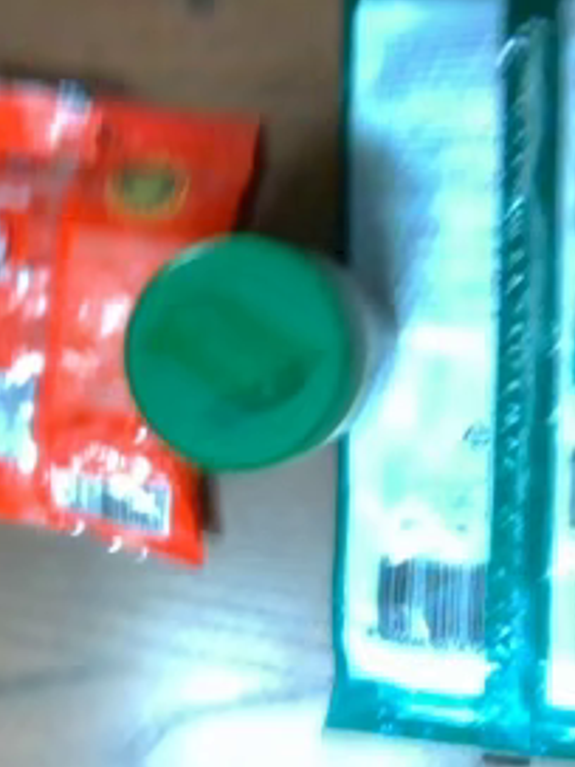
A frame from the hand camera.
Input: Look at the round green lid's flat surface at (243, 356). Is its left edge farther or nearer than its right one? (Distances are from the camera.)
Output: Farther
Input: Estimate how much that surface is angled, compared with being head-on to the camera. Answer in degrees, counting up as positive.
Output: -2
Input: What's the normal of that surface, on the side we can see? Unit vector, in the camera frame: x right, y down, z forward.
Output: [-0.18, 0.06, -0.98]
